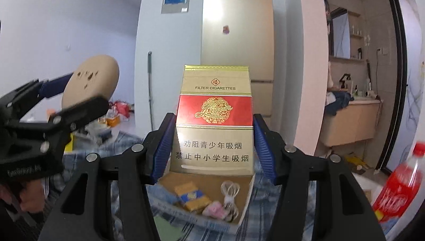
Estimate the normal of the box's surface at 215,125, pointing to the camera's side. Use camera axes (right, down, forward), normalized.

x=-0.04, y=-0.29, z=-0.96

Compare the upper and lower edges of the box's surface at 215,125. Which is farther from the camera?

the upper edge

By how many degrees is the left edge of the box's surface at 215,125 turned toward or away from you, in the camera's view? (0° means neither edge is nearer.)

2 degrees away from me

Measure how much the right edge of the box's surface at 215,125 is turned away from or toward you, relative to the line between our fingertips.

3 degrees toward me

